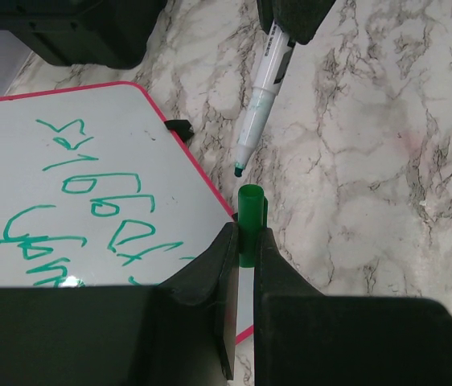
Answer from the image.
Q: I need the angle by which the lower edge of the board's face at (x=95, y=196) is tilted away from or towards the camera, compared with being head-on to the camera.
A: Towards by 37°
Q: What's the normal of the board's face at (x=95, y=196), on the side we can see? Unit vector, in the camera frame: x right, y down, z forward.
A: (0.19, -0.61, -0.77)
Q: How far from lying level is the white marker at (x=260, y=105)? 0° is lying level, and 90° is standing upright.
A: 32°
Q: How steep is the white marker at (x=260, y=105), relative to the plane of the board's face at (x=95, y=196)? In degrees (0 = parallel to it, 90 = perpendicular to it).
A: 58°
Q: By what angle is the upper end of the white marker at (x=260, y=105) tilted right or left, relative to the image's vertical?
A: Right by 19°
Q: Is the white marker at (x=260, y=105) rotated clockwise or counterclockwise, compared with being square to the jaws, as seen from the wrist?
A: Clockwise
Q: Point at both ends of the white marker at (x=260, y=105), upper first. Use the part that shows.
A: (x=287, y=26) and (x=236, y=176)
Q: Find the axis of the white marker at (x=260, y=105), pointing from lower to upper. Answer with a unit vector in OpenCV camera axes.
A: (0.30, -0.90, -0.31)
